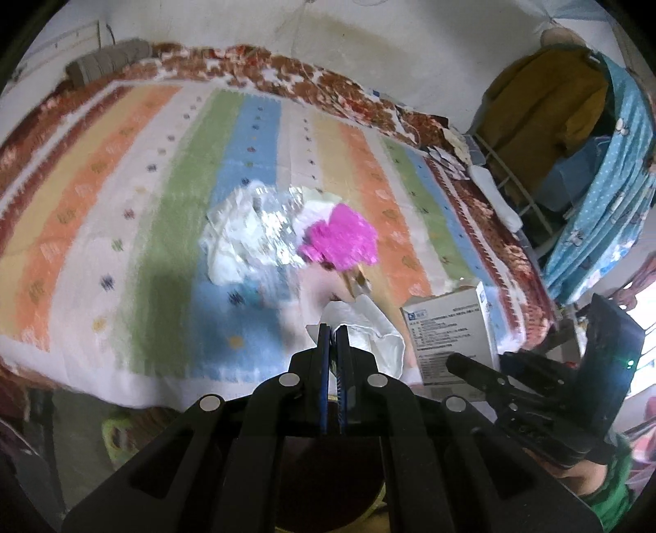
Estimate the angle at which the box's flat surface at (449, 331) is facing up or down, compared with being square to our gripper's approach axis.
5° down
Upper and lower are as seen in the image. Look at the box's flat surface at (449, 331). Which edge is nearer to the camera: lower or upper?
upper
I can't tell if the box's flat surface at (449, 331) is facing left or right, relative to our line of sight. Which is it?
left
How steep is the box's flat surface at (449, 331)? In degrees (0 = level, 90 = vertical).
83°
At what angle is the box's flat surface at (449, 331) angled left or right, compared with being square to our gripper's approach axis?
42° left
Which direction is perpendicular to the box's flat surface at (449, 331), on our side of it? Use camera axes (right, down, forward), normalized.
(-0.67, 0.24, -0.70)
